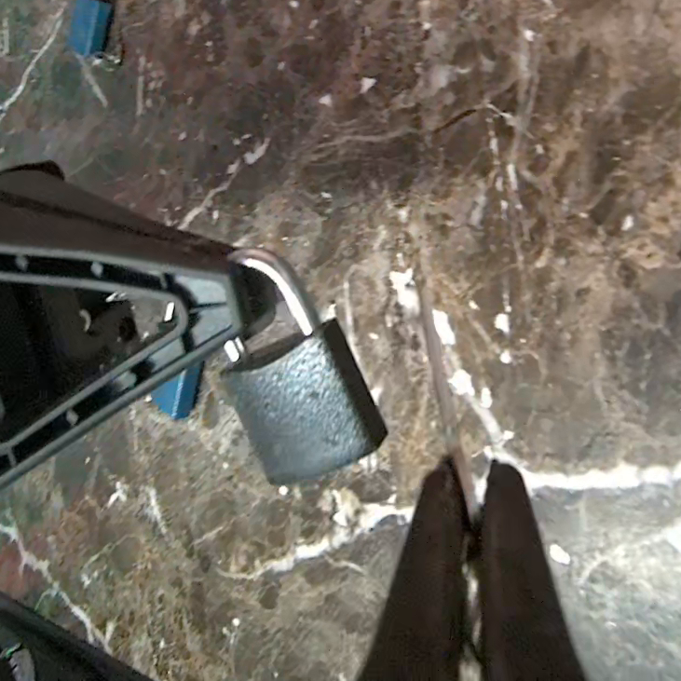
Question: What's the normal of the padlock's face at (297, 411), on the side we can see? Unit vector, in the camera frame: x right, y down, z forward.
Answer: [-0.44, 0.34, -0.83]

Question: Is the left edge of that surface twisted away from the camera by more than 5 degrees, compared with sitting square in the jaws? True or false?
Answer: True.

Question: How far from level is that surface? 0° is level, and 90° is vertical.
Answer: 26 degrees.

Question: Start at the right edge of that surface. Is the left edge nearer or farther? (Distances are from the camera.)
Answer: Farther.

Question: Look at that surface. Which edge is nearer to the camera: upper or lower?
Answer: Upper.

